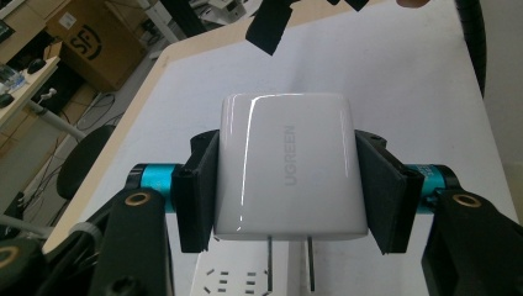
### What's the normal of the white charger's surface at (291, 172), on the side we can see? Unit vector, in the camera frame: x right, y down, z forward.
[-0.01, -0.41, -0.91]

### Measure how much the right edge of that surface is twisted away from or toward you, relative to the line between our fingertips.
0 deg.

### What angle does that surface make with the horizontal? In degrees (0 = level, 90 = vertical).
28 deg.

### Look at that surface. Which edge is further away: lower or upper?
The upper edge.

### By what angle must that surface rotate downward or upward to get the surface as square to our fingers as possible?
Turn it downward by 42 deg.

